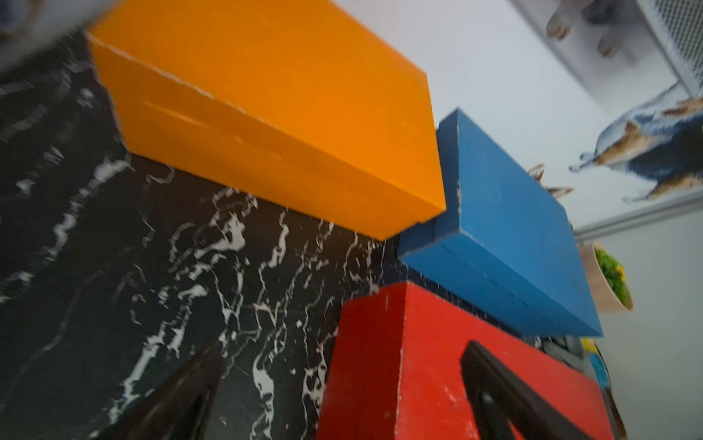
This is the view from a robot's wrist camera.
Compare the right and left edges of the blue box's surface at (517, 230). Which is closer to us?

The left edge.

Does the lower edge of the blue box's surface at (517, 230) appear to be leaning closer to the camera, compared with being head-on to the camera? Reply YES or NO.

YES

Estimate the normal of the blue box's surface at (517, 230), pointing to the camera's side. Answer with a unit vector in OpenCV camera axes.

(0.53, -0.37, -0.76)

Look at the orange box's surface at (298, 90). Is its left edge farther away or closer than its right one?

Closer.

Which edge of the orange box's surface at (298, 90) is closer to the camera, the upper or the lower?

The lower edge.

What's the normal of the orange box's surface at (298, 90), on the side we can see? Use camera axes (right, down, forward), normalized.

(0.52, -0.37, -0.77)

